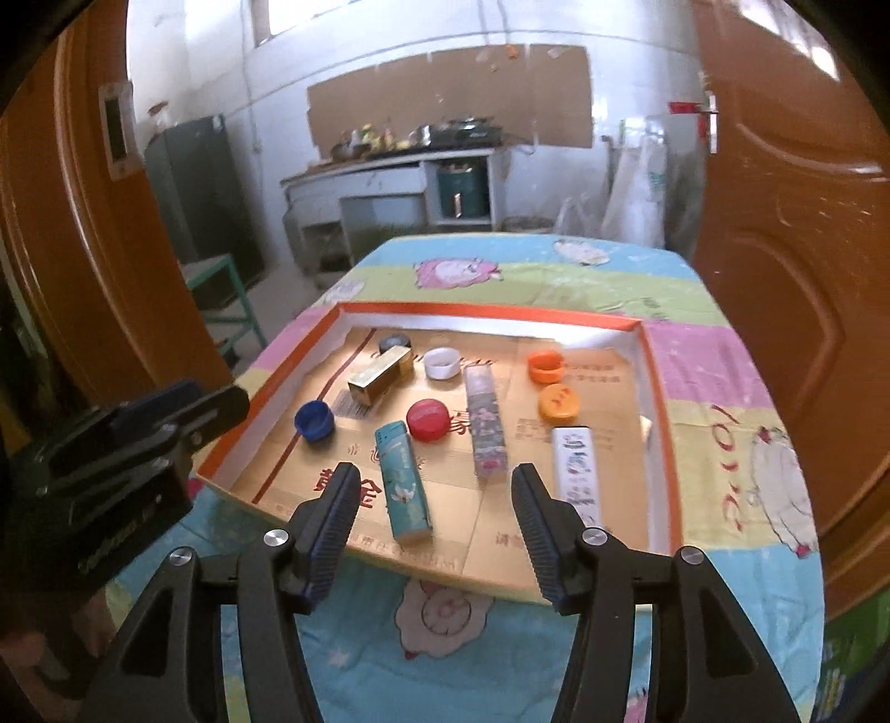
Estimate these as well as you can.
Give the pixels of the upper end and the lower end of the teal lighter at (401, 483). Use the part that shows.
(388, 423) and (416, 543)
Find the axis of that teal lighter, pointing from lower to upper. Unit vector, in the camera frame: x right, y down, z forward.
[-0.27, -0.60, 0.75]
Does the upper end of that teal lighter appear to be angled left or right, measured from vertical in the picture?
Left
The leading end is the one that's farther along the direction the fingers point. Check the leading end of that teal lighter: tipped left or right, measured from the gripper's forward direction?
Left
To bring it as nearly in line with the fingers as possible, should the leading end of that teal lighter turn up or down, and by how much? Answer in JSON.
{"turn": "down", "degrees": 27}
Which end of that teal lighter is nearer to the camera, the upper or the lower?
Lower
